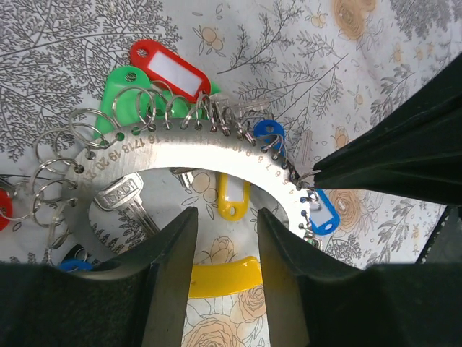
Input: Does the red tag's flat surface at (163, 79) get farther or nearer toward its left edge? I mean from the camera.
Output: Nearer.
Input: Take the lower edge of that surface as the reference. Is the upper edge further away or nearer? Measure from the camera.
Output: Further away.
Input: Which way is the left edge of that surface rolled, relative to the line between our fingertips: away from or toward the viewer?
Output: Toward the viewer.
